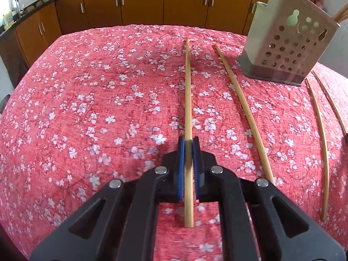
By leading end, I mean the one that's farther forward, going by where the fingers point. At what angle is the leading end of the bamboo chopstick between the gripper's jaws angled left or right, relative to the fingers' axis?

0°

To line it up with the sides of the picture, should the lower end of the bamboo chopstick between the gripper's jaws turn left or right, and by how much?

0°

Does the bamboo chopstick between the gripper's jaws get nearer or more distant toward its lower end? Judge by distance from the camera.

nearer

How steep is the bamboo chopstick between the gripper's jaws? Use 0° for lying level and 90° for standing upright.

0°

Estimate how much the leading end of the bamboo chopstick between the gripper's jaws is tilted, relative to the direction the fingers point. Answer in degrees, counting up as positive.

37

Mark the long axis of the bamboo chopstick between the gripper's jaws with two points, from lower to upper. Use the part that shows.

(189,227) and (187,38)

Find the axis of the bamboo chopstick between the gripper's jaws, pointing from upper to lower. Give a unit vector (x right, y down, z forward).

x=-0.05, y=0.88, z=-0.47

